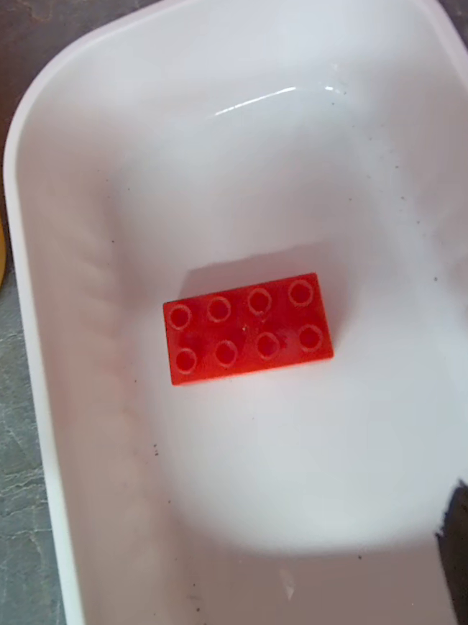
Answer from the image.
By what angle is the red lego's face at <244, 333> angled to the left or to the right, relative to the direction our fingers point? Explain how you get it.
Normal (right, down, forward): x=-0.11, y=-0.12, z=-0.99
Fingers: x=-0.07, y=-0.56, z=0.83
Result: 14 deg left.
